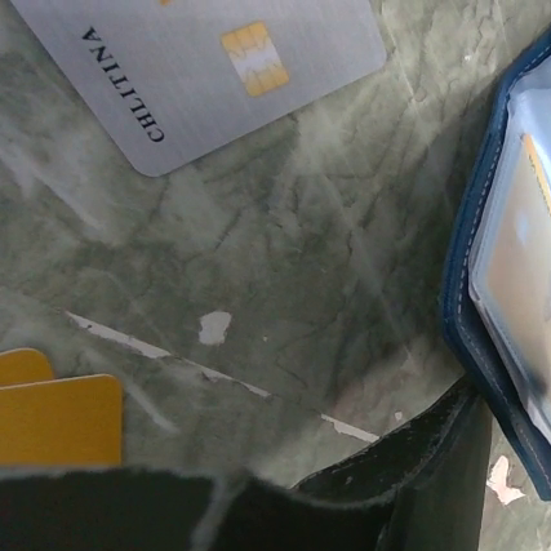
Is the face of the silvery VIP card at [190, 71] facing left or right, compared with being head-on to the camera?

right

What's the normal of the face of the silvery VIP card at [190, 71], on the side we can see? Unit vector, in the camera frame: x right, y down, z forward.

[0.43, 0.28, -0.86]

